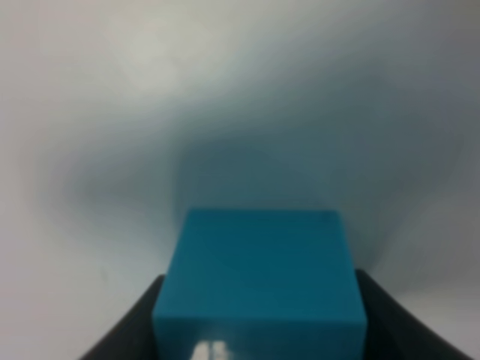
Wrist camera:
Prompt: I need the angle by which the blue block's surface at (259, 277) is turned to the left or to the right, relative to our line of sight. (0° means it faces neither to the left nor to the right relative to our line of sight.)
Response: 0 degrees

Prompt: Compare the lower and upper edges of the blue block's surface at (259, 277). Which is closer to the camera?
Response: lower

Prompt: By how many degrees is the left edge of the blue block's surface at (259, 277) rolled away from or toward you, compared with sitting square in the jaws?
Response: 3 degrees away

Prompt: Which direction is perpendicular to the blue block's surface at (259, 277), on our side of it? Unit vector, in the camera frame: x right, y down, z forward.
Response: (-0.02, -0.85, -0.53)

